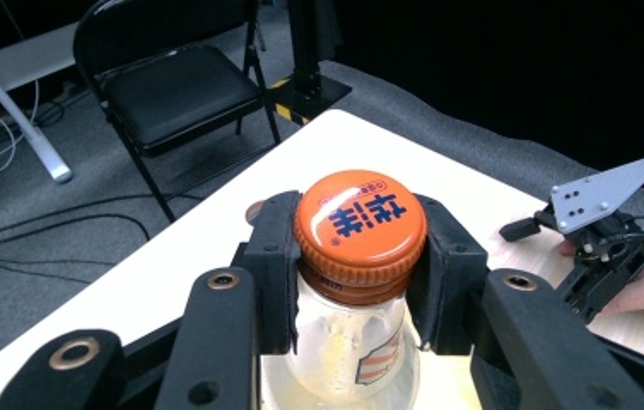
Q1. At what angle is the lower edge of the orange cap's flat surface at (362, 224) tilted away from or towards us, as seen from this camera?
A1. 41 deg towards us.

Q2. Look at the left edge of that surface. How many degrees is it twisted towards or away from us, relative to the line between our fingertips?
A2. 2 deg away from us.

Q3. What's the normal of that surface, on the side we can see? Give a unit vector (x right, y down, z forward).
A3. x=-0.03, y=-0.69, z=-0.72

